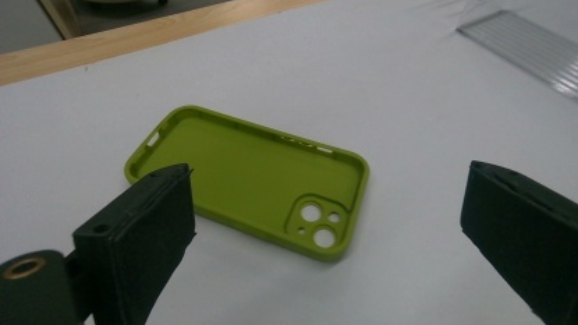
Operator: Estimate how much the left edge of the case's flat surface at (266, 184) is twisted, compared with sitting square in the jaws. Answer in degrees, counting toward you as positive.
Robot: 2
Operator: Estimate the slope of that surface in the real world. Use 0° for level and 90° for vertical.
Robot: 1 degree.
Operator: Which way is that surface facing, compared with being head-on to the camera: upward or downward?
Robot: Up.
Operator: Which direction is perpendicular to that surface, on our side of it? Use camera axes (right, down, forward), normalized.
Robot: [0.01, -0.59, -0.81]
